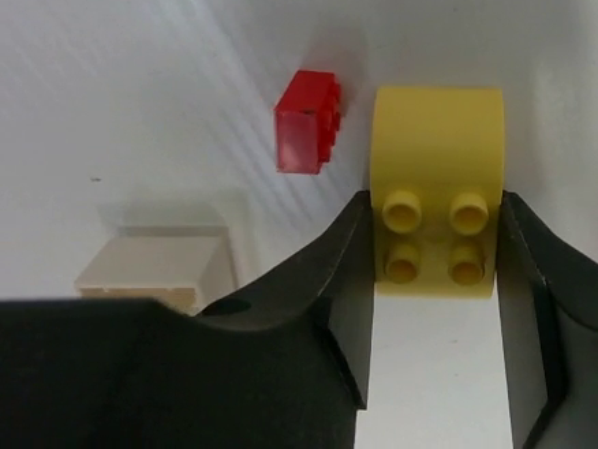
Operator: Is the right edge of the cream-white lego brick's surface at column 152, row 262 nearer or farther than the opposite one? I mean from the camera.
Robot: nearer
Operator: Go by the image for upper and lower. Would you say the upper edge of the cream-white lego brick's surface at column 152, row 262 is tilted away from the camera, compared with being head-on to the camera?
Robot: yes
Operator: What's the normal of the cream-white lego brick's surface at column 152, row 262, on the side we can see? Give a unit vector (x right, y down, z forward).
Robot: x=-0.11, y=-0.80, z=-0.59
